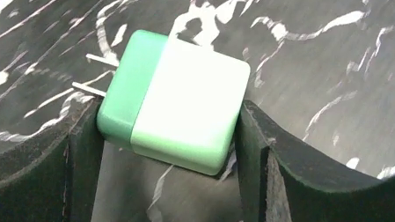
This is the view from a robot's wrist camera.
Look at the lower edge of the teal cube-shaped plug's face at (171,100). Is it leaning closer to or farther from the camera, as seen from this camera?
Closer to the camera
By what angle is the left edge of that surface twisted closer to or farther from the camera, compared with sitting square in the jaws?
1° closer to the camera
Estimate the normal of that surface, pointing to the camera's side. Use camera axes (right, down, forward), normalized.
(0.05, -0.26, -0.97)
